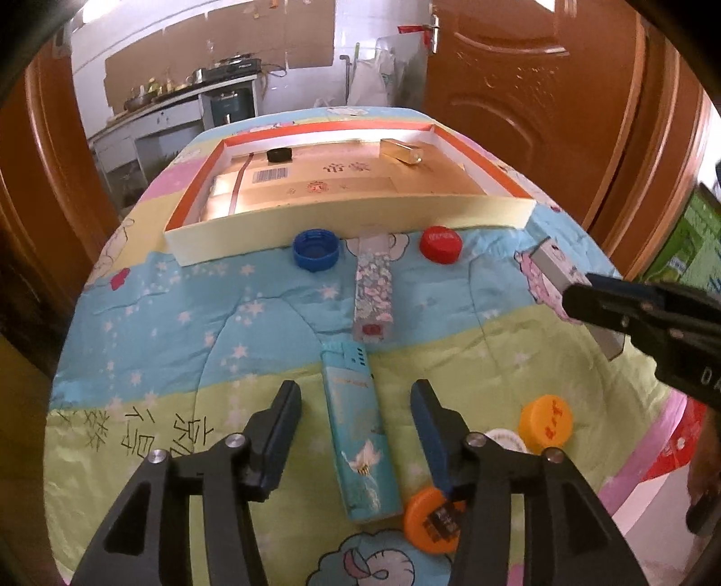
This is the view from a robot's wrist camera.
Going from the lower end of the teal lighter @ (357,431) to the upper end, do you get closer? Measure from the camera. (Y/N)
N
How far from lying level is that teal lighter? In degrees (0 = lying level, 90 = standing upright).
0 degrees
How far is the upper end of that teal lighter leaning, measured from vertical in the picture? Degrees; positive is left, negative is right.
11
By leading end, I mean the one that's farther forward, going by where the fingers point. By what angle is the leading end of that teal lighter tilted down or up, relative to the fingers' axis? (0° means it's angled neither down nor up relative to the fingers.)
up by 38 degrees
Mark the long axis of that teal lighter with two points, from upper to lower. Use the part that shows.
(341,340) and (375,520)
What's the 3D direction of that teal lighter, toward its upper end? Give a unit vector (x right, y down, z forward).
(-0.18, -0.74, 0.65)
